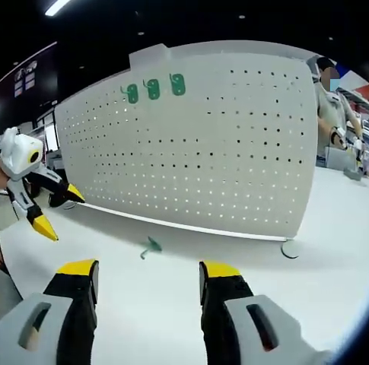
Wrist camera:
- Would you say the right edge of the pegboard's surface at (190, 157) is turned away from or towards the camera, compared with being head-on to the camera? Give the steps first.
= Normal (right, down, forward): x=-0.30, y=0.35, z=-0.89
Result: towards
